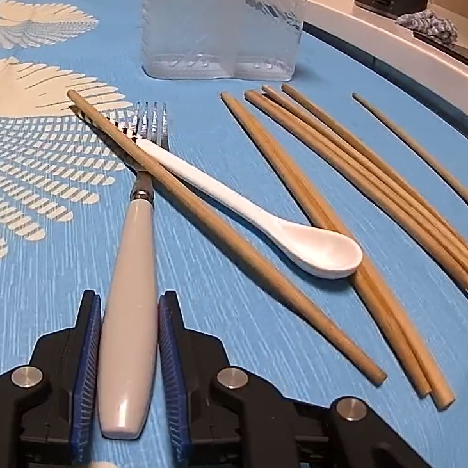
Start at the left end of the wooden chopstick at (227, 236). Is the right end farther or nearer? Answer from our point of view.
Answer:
nearer
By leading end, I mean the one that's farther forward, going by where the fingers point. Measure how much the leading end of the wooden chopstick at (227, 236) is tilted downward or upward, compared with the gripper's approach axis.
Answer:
upward by 24°
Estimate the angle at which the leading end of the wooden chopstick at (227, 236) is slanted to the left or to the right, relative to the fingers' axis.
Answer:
to the left by 33°
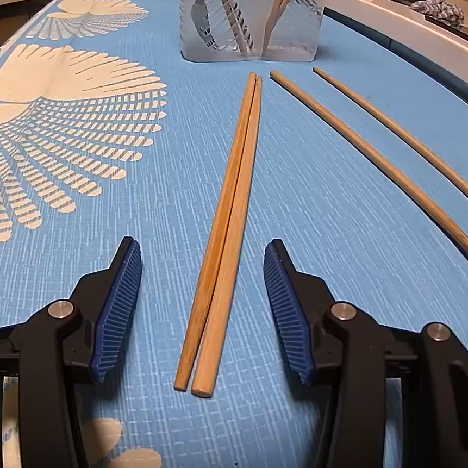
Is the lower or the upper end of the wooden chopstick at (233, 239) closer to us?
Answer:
the lower end
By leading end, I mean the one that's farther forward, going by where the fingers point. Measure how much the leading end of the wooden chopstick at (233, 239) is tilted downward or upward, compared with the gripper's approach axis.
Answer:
upward by 21°
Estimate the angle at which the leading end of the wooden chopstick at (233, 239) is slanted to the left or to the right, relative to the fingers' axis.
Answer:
to the right by 13°
